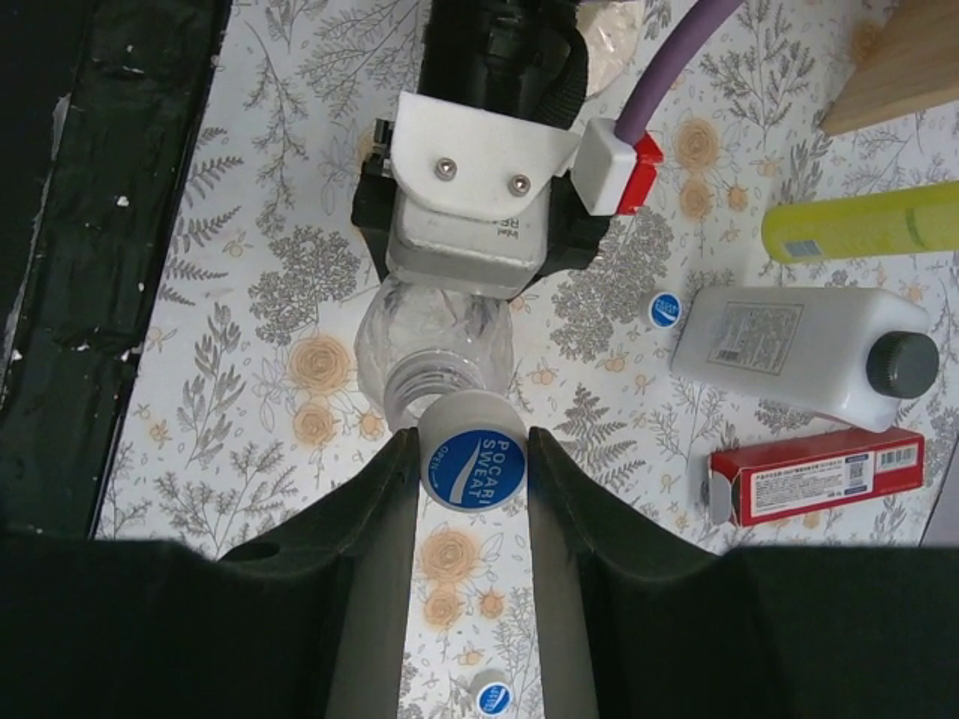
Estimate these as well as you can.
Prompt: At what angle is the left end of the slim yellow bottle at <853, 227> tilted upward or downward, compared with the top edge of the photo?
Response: 7 deg down

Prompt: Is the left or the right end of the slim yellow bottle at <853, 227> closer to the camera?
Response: right

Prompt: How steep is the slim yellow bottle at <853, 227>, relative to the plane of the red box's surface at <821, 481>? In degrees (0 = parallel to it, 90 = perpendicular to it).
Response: 88 deg

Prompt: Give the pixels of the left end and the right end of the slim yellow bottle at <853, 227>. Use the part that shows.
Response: <763, 238> and <958, 214>

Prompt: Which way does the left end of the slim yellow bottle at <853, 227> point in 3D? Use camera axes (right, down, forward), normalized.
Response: (-0.28, -0.11, 0.95)

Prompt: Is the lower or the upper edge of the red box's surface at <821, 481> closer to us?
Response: upper

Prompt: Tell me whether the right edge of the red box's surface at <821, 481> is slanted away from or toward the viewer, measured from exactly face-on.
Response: away

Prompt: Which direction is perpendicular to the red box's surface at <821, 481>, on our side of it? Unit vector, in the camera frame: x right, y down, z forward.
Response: (0.25, 0.10, -0.96)

